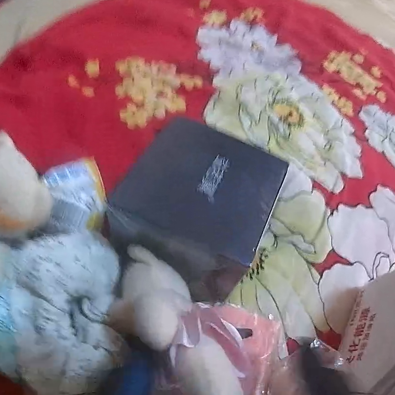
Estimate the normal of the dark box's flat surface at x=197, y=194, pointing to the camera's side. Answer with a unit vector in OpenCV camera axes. [0.13, -0.57, -0.81]
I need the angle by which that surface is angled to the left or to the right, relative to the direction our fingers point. 16° right
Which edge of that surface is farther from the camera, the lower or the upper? upper
